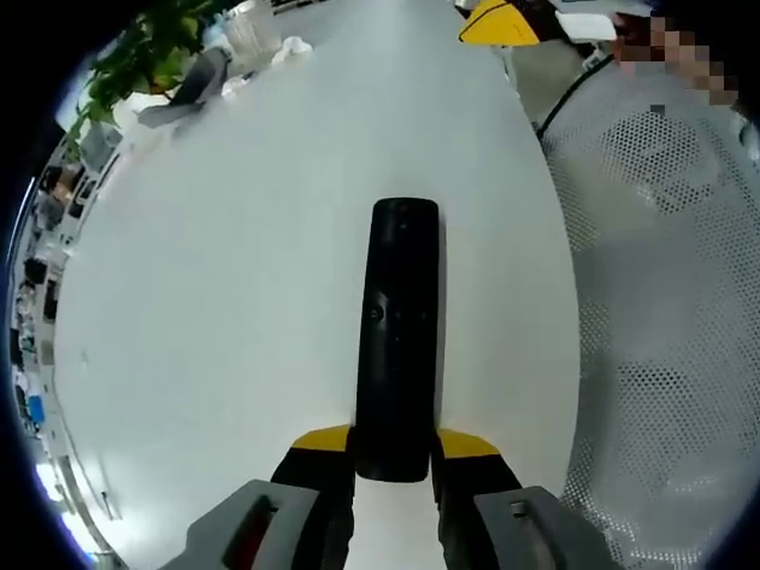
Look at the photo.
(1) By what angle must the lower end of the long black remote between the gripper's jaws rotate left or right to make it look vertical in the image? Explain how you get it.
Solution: Ends: lower 389,481; upper 409,198
Result: turn it 4 deg right
